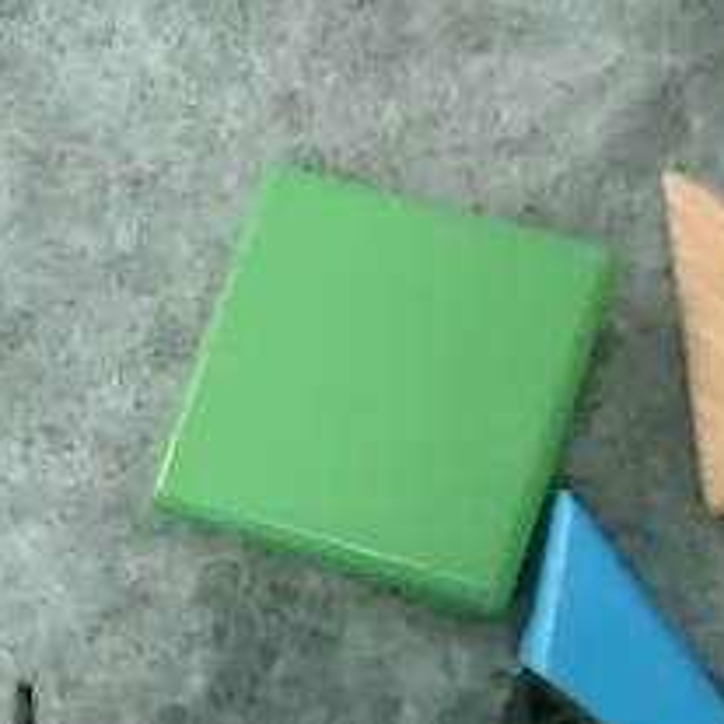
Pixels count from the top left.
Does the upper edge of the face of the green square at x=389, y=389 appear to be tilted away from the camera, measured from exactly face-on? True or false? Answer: true
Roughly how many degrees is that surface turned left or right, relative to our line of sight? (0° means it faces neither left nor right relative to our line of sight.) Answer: right by 1°
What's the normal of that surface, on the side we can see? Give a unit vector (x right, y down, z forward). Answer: x=-0.01, y=-0.27, z=-0.96
